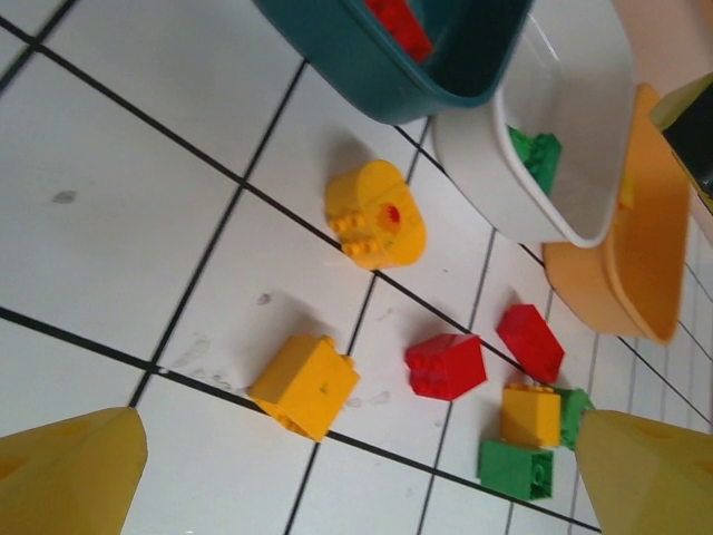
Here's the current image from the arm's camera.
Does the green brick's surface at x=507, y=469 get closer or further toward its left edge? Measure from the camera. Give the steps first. Normal (right, down, forward): [-0.80, -0.26, -0.54]
Result: further
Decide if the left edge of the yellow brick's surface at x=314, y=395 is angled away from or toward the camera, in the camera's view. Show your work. Normal (right, down, forward): [0.61, -0.10, -0.79]
Result: toward
